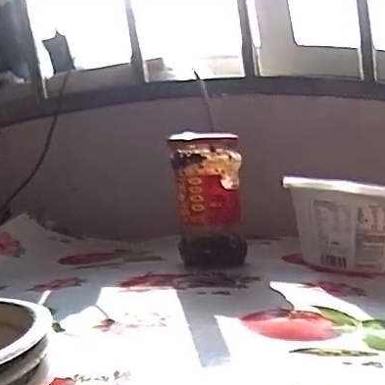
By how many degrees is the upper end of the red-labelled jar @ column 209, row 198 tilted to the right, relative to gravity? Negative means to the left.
1

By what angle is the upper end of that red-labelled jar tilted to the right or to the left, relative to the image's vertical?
Left by 5 deg

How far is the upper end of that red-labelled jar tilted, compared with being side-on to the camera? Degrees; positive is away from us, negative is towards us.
-7

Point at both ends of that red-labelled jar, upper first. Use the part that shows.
column 202, row 130 and column 214, row 267

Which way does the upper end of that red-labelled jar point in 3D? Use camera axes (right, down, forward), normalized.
(-0.06, -0.99, -0.10)

